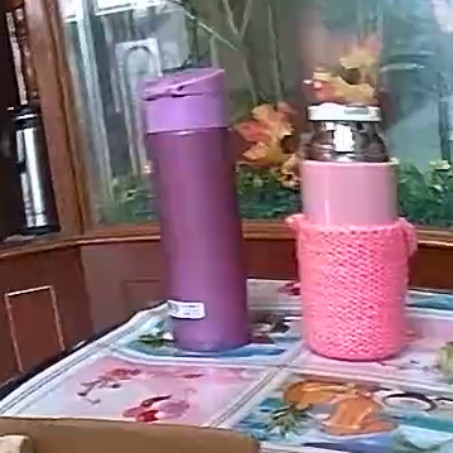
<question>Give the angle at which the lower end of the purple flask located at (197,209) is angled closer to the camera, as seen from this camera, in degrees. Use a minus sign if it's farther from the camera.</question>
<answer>-6</answer>
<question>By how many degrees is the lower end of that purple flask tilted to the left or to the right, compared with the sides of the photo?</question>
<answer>6° to the right</answer>
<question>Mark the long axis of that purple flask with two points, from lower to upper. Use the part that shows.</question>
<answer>(210,350) and (181,70)</answer>
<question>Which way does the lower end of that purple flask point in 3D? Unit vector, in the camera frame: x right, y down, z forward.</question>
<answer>[0.07, 0.99, 0.12]</answer>
